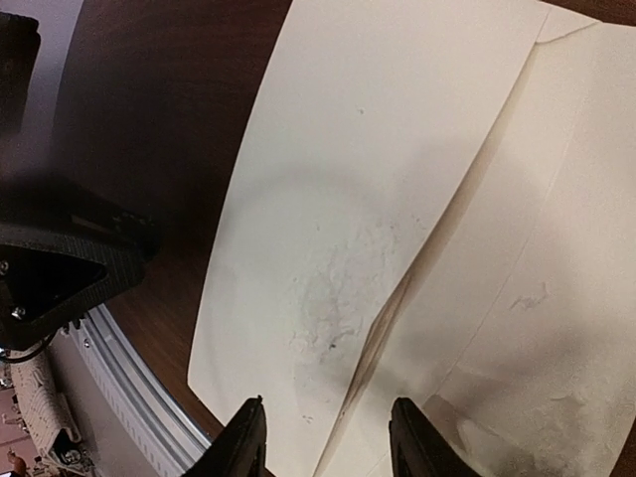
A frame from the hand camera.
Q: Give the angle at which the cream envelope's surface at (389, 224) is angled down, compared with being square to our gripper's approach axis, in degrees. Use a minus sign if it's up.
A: -19
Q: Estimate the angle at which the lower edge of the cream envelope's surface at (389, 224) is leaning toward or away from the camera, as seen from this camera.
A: 3° away
